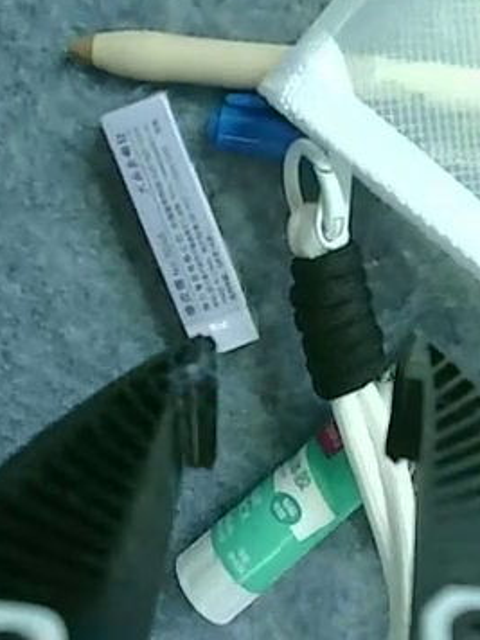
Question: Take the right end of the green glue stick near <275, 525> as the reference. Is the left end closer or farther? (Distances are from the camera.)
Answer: farther

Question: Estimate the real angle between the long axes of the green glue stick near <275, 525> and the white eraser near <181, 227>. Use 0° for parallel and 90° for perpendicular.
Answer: 67 degrees

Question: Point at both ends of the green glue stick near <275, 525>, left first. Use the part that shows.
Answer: <190, 604> and <354, 451>

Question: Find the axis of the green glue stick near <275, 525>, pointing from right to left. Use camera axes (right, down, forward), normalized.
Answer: (-0.72, 0.67, 0.18)

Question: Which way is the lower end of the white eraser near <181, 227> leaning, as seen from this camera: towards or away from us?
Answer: away

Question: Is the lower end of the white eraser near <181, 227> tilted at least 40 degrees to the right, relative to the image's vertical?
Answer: no

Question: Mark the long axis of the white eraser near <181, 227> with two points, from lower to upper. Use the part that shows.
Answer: <232, 350> and <130, 104>

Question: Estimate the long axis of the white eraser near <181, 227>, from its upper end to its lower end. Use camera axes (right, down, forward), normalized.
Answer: (0.37, 0.89, 0.27)

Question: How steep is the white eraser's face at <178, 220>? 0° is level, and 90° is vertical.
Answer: 1 degree

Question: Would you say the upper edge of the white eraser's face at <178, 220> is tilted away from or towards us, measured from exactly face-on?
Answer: towards

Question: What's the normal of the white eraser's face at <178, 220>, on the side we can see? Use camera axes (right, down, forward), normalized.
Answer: (0.00, 0.30, -0.95)

